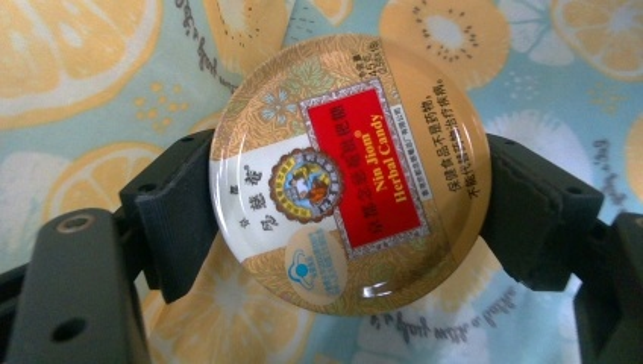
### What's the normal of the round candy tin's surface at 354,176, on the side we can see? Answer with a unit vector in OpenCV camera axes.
[0.02, 0.00, -1.00]

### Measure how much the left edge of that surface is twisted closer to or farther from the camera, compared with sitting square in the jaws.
Closer by 1 degree.

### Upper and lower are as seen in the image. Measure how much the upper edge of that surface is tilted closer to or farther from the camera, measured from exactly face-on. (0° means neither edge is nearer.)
Farther by 1 degree.

